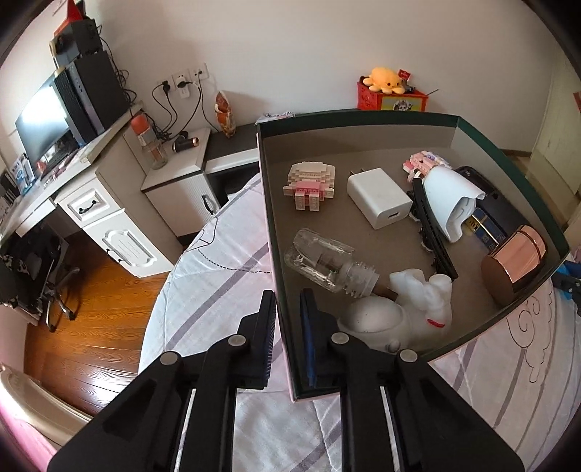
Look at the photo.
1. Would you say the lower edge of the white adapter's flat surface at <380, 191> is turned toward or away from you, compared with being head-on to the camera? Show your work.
Normal (right, down, forward): [-0.12, -0.56, -0.82]
Result: Toward me.
